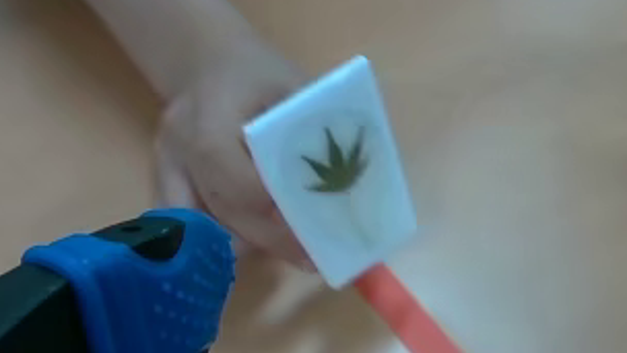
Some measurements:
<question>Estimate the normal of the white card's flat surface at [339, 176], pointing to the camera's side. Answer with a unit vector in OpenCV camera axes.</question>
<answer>[0.55, 0.35, -0.76]</answer>
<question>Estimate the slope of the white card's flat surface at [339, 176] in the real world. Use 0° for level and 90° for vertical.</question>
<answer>76°</answer>
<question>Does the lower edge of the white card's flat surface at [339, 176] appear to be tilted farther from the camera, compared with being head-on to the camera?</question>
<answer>Yep</answer>
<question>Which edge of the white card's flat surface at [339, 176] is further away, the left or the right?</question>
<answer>The right edge</answer>
